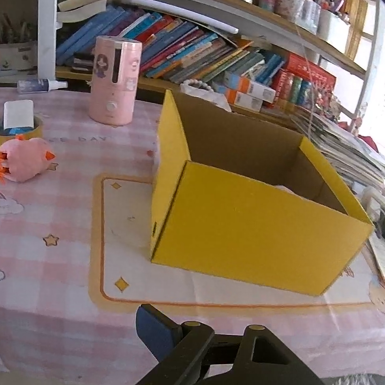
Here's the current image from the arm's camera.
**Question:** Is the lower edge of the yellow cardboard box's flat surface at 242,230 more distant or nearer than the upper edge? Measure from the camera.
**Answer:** more distant

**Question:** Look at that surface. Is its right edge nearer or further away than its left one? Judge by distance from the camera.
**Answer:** further away

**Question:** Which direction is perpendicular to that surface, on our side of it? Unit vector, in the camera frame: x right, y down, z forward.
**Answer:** (0.09, 0.57, -0.81)

